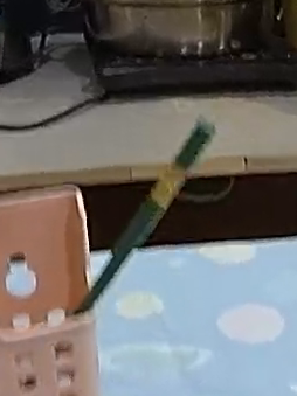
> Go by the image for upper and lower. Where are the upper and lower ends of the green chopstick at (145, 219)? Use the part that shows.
(210, 122) and (79, 315)
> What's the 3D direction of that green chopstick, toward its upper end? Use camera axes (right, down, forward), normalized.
(0.47, -0.69, -0.55)
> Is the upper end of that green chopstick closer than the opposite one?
Yes.
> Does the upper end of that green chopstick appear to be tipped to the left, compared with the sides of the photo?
No.
